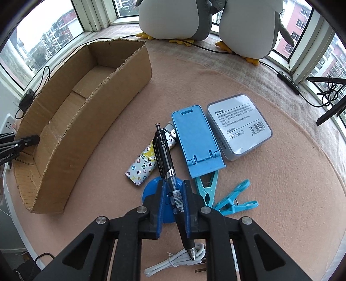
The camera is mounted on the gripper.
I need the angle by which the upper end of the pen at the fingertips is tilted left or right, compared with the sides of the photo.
left by 15 deg
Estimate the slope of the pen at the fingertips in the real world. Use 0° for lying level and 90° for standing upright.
3 deg
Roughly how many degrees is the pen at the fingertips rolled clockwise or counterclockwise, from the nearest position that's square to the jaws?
counterclockwise by 18 deg
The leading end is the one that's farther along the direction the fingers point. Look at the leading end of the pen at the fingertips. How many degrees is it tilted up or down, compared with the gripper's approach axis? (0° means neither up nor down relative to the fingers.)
up by 54 deg
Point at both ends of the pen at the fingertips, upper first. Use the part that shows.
(155,124) and (192,260)
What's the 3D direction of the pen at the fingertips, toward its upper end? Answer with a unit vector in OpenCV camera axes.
(-0.25, -0.87, 0.42)
